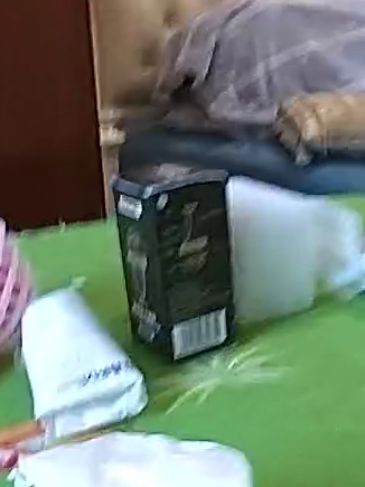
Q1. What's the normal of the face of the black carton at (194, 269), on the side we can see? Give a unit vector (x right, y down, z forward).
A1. x=0.50, y=0.22, z=-0.84

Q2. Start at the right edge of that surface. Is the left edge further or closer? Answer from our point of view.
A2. Closer

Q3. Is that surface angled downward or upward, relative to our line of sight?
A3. Down

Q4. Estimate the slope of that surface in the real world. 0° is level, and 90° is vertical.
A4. 89 degrees

